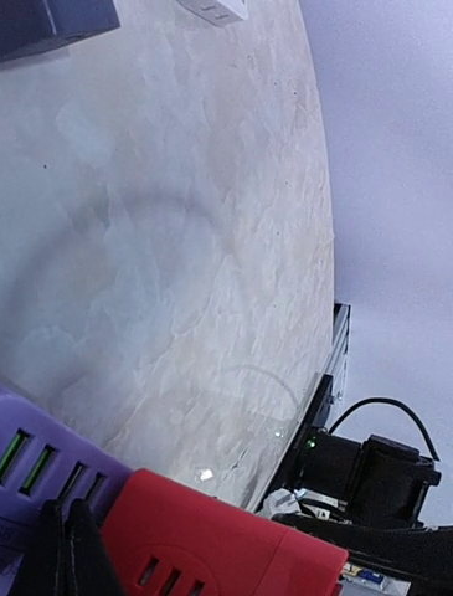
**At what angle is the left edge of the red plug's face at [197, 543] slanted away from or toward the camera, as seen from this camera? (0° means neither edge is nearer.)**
away by 15 degrees

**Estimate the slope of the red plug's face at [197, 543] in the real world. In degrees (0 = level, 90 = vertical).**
84 degrees

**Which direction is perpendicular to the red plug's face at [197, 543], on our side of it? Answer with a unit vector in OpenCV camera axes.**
[-0.23, -0.42, -0.88]

